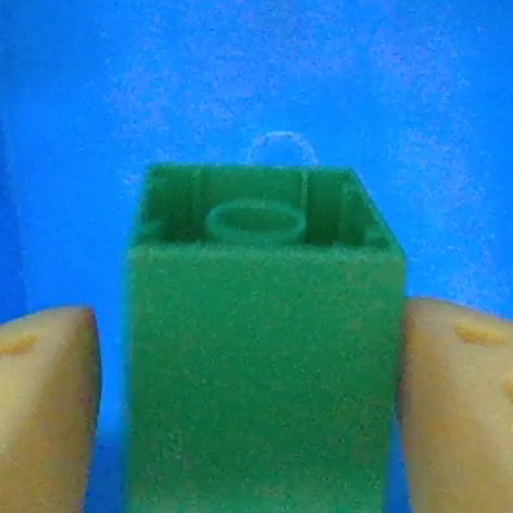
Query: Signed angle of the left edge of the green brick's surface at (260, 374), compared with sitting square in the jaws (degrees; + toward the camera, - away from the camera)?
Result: 2
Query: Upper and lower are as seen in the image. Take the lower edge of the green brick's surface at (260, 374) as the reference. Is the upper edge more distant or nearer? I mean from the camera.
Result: Nearer
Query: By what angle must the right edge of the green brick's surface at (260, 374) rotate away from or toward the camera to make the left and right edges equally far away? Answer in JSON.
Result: {"turn": "toward", "degrees": 4}
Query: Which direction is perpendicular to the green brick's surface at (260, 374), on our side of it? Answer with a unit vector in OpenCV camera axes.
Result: x=0.05, y=0.41, z=-0.91
